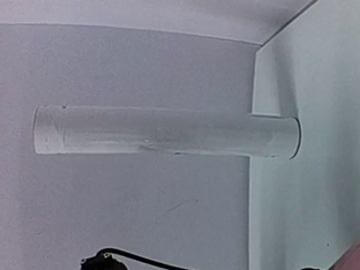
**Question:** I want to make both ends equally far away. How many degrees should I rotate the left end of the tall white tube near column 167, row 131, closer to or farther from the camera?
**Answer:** turn it 7 degrees farther from the camera

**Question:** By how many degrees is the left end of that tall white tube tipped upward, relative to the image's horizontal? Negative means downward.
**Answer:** 1

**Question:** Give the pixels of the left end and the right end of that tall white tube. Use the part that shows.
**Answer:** column 33, row 131 and column 299, row 137

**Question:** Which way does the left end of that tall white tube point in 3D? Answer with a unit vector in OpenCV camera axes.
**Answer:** [-0.99, -0.04, -0.14]

